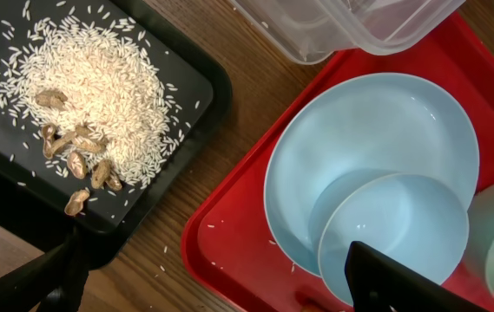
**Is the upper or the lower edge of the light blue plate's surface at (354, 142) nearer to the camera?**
the upper edge

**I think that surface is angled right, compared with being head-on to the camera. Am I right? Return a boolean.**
true

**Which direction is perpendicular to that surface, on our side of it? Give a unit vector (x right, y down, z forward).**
(0.20, 0.25, -0.95)

